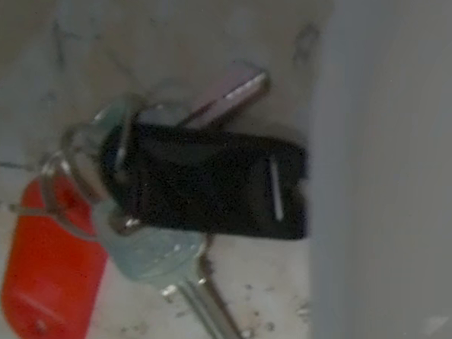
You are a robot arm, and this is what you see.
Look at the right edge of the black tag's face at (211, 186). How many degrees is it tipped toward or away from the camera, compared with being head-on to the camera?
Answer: 38° toward the camera.
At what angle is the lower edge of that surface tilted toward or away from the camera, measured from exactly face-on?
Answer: 7° away from the camera.
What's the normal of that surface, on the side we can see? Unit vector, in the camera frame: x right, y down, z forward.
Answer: x=-0.60, y=0.07, z=-0.80
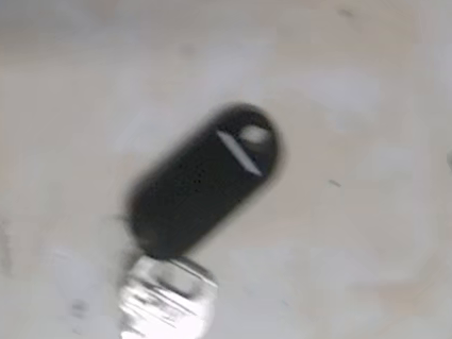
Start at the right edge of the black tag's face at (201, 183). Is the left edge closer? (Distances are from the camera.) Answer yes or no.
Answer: Yes.
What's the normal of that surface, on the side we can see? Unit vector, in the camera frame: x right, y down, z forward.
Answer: x=0.22, y=0.10, z=-0.97
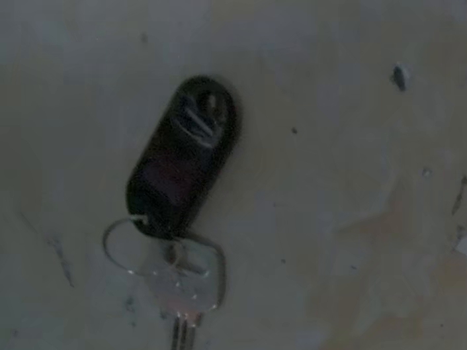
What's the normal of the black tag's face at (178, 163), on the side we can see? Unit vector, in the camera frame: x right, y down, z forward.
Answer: x=-0.70, y=-0.22, z=-0.68
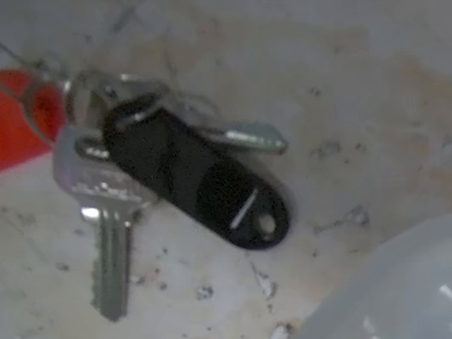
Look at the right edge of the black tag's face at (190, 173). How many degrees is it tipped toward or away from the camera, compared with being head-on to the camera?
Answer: 33° toward the camera.
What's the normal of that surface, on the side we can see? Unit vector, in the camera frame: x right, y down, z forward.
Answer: x=-0.49, y=-0.23, z=-0.84
